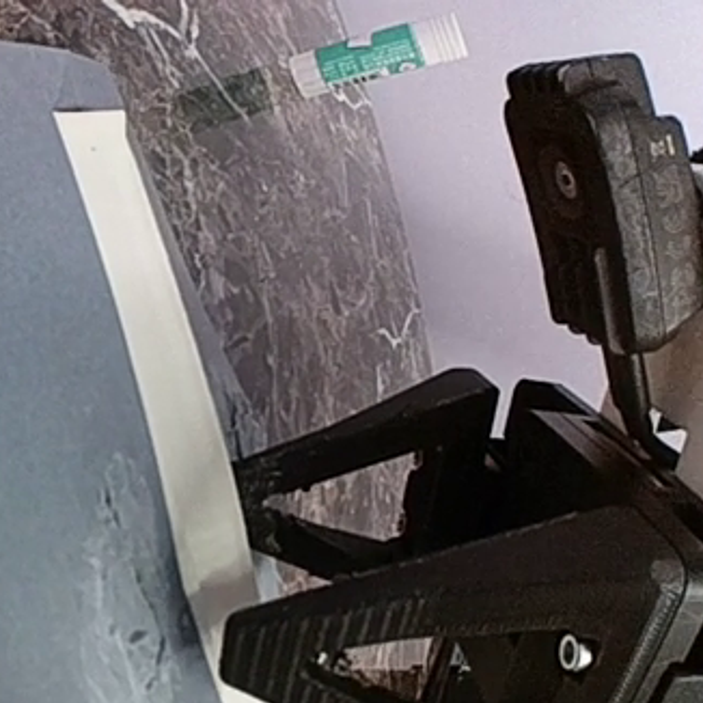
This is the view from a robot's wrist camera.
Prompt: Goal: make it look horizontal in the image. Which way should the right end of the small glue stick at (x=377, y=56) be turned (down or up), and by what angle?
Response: turn it down by 15°

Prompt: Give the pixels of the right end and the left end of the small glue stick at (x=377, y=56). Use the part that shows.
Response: (x=462, y=35) and (x=293, y=79)

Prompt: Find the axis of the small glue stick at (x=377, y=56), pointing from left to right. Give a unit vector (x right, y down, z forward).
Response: (0.96, -0.17, -0.22)

